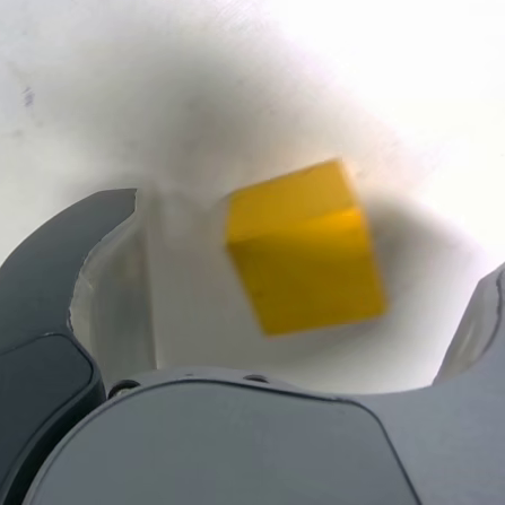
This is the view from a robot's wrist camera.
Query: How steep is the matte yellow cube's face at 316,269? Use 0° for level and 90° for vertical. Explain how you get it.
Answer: Normal (right, down, forward): [-0.04, 0.50, -0.87]
Up: [-0.02, 0.54, -0.84]
Result: 3 degrees
